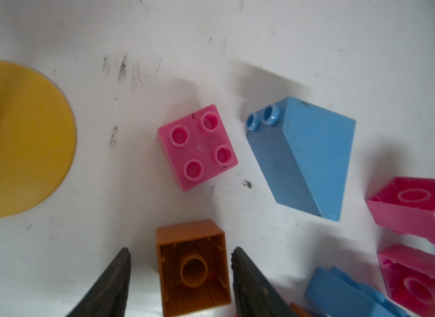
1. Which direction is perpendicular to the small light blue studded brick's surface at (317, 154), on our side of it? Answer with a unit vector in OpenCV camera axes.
[0.33, -0.03, -0.94]
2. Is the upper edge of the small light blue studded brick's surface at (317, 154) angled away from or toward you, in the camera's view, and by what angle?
4 deg away
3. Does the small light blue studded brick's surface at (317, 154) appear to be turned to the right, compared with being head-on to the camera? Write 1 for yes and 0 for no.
1
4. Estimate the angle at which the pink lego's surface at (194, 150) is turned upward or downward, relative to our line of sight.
5 deg up
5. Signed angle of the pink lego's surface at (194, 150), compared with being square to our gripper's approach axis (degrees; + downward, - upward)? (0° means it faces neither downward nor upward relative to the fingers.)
-30
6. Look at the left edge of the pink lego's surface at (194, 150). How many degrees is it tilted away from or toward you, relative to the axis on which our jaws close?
10 deg toward
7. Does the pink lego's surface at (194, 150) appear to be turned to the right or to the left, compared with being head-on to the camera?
right
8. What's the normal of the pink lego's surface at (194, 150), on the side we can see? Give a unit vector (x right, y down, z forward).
[0.38, -0.04, -0.92]
